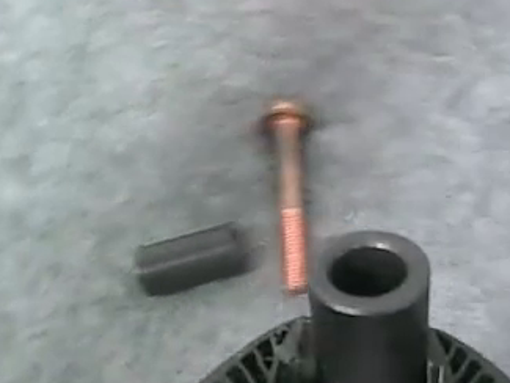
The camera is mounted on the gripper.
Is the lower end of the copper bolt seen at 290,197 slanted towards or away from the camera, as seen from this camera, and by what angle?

27 degrees towards

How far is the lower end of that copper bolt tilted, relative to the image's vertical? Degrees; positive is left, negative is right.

-4

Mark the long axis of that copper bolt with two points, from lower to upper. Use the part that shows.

296,293 and 284,101

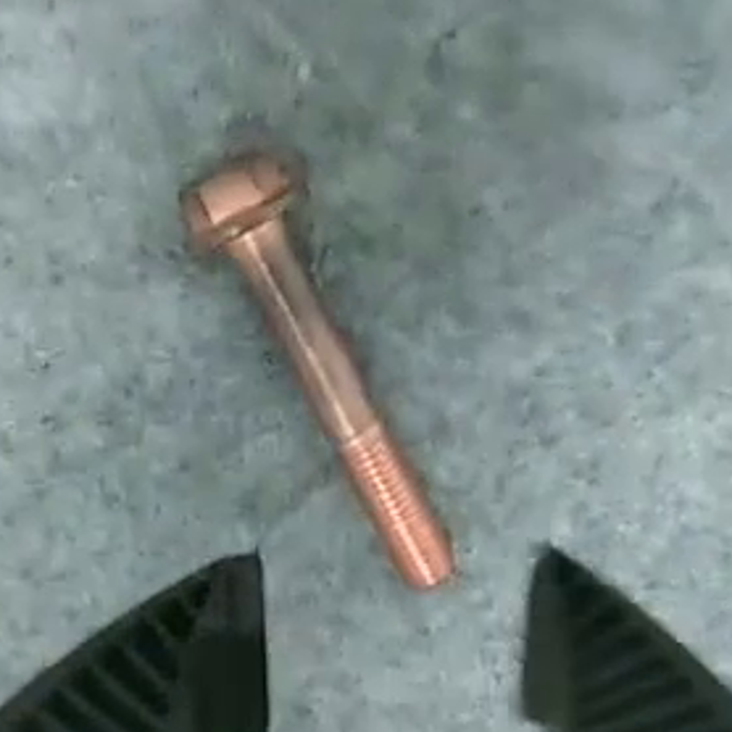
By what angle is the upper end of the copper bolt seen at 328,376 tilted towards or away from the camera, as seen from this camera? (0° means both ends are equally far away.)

14 degrees towards

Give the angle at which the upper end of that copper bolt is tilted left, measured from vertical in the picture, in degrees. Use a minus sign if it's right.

28

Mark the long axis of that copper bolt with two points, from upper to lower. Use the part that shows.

217,167 and 438,584

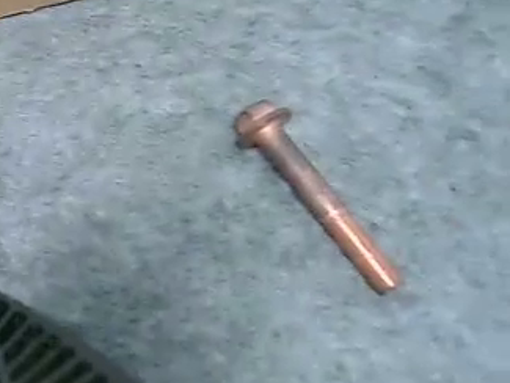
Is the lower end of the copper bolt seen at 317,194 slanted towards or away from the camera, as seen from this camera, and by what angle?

11 degrees towards

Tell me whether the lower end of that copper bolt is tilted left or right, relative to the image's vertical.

right

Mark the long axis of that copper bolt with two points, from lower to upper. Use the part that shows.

393,289 and 247,107

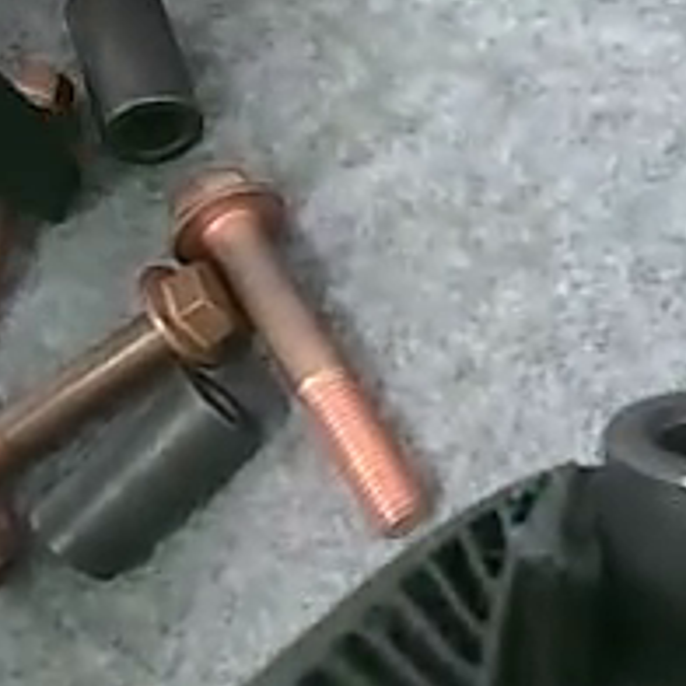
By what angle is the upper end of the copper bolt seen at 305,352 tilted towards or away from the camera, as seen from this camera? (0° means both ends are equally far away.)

31 degrees away

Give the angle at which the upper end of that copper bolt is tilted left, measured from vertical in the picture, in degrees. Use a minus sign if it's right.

31

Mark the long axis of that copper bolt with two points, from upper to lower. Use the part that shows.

198,176 and 408,523

